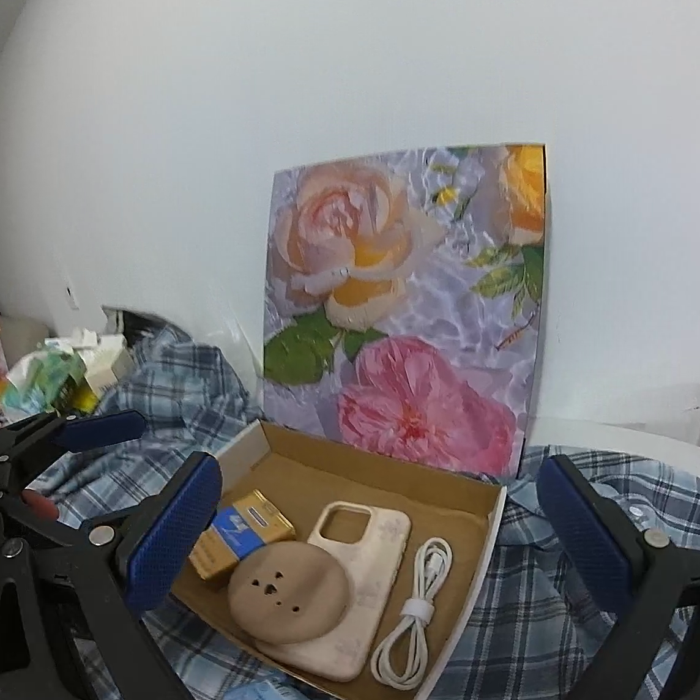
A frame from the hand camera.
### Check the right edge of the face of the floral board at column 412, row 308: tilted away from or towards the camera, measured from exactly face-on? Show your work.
Normal (right, down, forward): (-0.53, 0.11, -0.84)
Result: towards

